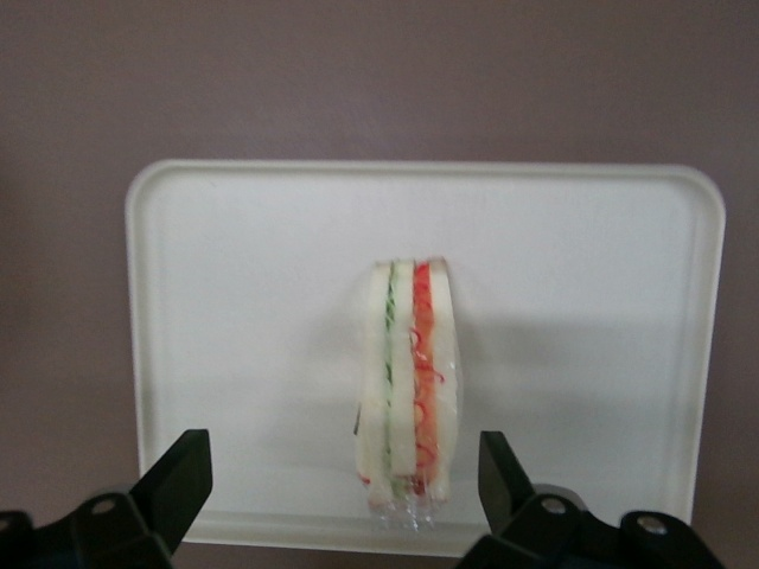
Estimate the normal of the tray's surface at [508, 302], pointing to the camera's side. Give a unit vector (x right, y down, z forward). [-0.07, 0.11, -0.99]
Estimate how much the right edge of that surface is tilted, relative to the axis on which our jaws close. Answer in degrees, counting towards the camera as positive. 4
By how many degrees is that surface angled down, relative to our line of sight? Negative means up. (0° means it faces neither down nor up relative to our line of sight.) 9
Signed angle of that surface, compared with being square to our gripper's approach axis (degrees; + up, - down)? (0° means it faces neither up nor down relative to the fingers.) 3
